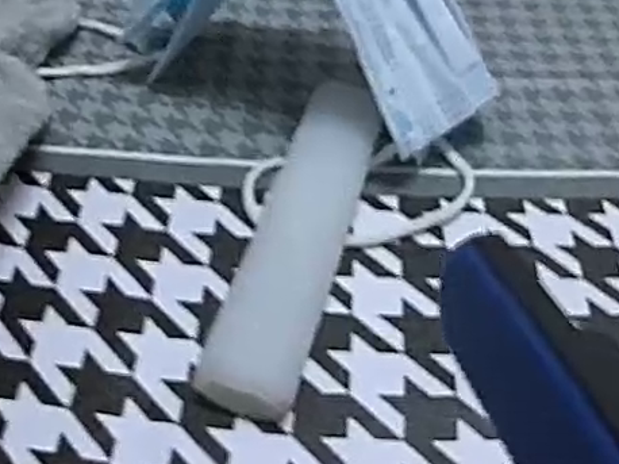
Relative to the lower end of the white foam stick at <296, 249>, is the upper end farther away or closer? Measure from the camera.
farther away
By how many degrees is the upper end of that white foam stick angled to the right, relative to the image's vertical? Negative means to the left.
21
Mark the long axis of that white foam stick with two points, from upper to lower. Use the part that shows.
<354, 84> and <231, 410>
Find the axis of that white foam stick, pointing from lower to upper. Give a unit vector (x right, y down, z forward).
[0.25, -0.71, 0.65]
